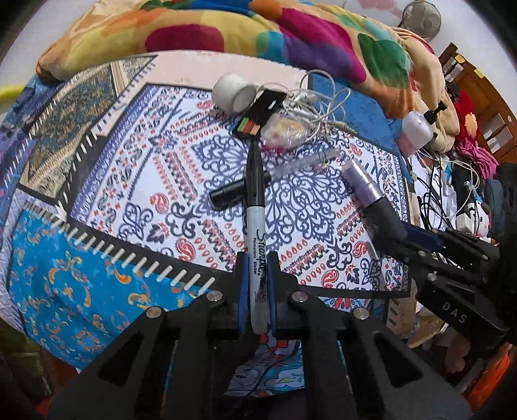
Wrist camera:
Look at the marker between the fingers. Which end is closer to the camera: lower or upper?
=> Lower.
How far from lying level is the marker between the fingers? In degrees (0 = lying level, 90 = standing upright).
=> 1°.
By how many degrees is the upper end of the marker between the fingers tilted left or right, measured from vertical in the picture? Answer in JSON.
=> {"direction": "left", "degrees": 2}
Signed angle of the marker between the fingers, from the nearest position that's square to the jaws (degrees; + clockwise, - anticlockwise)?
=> -2
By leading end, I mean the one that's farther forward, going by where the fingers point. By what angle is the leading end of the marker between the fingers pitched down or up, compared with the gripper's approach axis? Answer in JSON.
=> {"direction": "up", "degrees": 56}
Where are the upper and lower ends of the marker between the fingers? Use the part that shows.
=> (x=253, y=140) and (x=259, y=334)
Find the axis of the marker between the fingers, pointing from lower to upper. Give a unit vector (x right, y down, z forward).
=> (-0.03, -0.95, 0.31)
